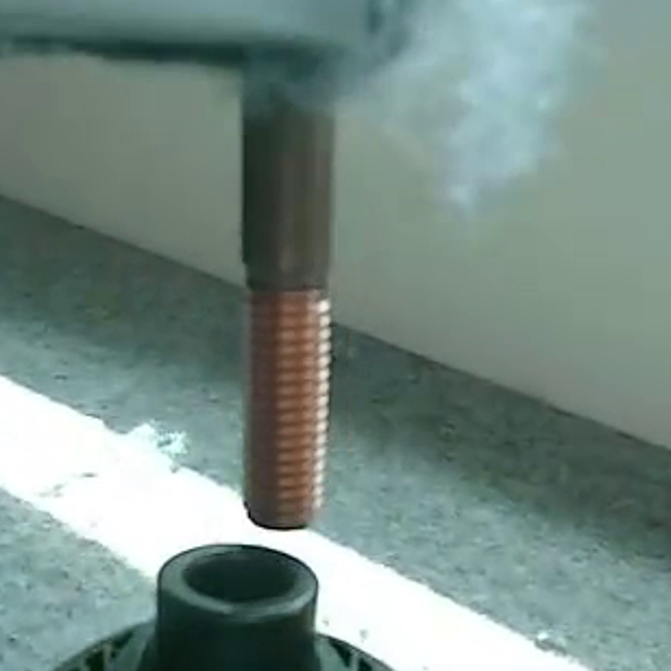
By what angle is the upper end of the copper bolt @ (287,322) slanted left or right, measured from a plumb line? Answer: Left by 7°.
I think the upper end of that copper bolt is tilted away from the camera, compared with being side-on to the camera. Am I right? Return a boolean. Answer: False
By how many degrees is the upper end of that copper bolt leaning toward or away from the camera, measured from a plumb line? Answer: Away from the camera by 12°.
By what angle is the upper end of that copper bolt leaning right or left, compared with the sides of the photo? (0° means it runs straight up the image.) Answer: 0°.
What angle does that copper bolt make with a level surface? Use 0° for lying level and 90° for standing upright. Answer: 76°.
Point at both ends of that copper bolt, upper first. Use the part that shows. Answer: (288,101) and (286,528)
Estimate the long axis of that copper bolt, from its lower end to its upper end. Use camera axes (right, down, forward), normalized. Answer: [0.02, -0.98, -0.21]
